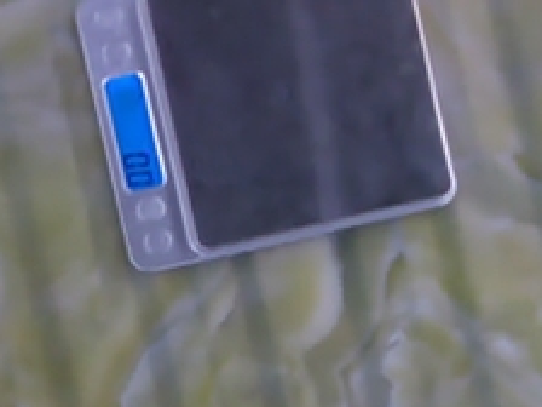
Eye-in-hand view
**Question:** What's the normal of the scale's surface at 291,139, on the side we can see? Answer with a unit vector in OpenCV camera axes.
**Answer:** x=0.15, y=-0.21, z=-0.97

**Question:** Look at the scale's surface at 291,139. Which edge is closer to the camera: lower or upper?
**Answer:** Lower

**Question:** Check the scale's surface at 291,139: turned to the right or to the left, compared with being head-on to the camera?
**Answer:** Right

